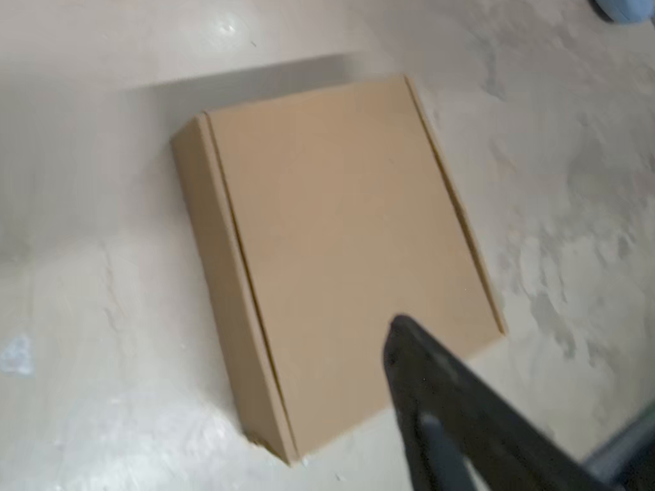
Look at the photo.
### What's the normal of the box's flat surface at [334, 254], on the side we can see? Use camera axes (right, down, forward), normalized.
[0.60, -0.04, -0.80]

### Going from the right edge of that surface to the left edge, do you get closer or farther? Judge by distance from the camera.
closer

